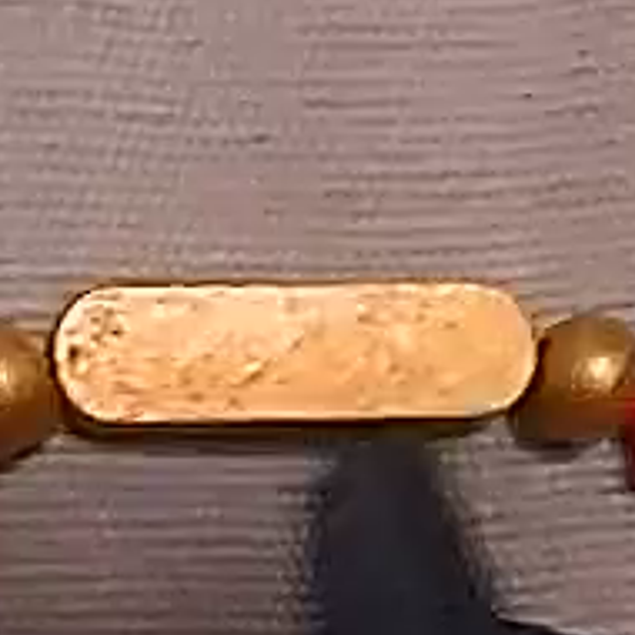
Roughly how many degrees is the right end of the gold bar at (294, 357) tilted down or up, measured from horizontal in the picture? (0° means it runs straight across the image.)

Up by 3°.

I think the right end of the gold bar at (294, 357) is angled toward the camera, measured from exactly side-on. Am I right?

No.

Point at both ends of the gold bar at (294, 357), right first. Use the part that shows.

(533, 344) and (55, 366)

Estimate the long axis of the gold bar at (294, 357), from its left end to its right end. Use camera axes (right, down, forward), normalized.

(0.98, -0.04, 0.19)

